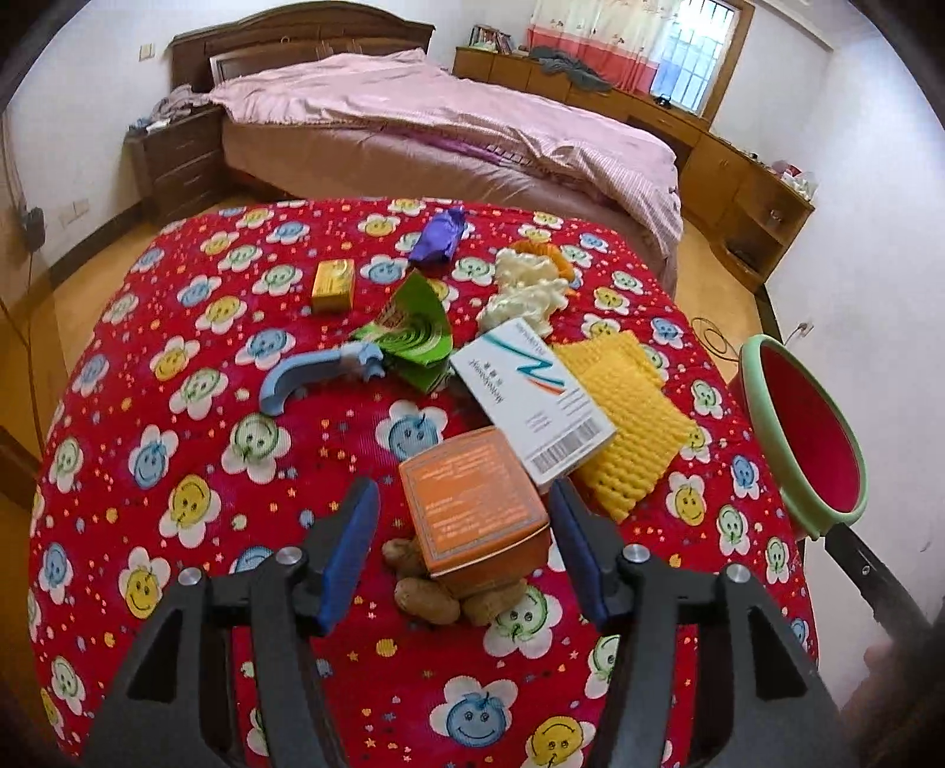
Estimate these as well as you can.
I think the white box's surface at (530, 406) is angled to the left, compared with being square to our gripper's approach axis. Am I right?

Yes.

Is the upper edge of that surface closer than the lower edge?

No.

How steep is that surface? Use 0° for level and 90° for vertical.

24°.

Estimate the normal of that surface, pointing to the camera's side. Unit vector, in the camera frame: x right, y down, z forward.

x=-0.17, y=-0.44, z=-0.88

